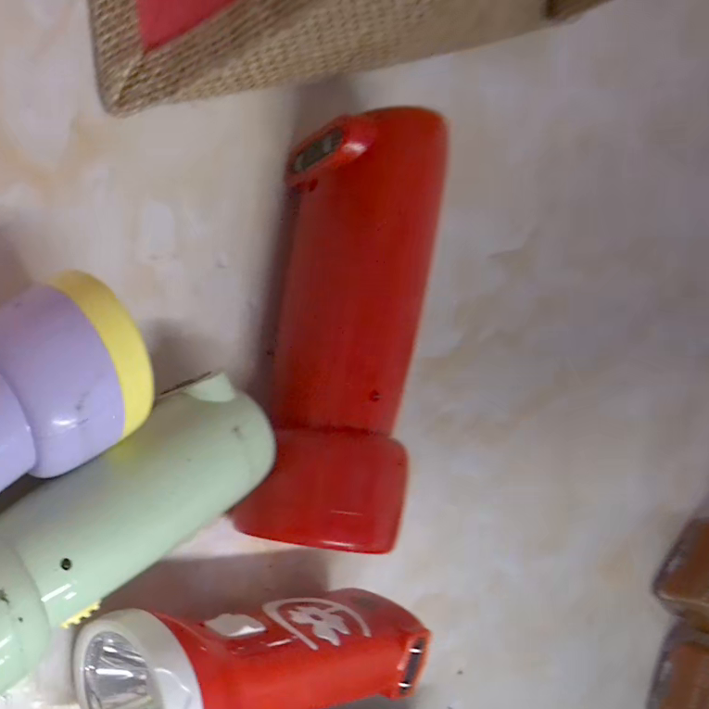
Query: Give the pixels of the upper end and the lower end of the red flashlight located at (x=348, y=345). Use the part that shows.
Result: (x=374, y=110) and (x=324, y=548)
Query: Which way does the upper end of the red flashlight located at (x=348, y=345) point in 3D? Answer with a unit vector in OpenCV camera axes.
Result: [0.03, -0.98, 0.21]
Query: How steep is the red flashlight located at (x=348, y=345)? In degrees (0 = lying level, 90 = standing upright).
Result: 7 degrees
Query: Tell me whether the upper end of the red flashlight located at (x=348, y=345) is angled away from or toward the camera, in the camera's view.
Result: away from the camera
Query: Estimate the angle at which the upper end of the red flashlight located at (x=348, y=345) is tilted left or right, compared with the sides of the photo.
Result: 7 degrees right
